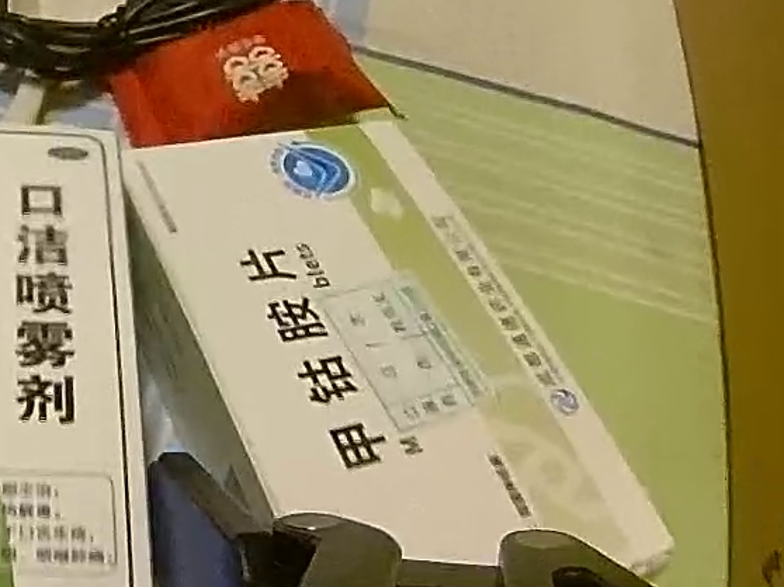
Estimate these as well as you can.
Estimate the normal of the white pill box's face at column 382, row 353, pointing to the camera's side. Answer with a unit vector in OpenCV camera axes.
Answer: [0.29, -0.67, -0.68]
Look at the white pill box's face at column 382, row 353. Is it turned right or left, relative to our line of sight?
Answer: Right
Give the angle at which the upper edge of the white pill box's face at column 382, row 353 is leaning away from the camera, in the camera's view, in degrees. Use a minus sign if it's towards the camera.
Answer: 41
